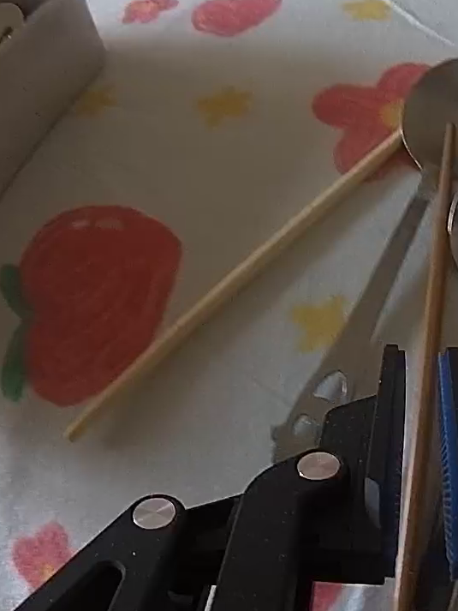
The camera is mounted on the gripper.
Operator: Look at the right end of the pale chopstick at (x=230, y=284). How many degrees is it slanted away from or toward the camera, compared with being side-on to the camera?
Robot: 7° away
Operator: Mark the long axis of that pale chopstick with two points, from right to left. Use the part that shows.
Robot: (x=404, y=137) and (x=67, y=438)
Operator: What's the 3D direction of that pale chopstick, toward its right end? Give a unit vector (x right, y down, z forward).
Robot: (0.75, -0.66, 0.07)
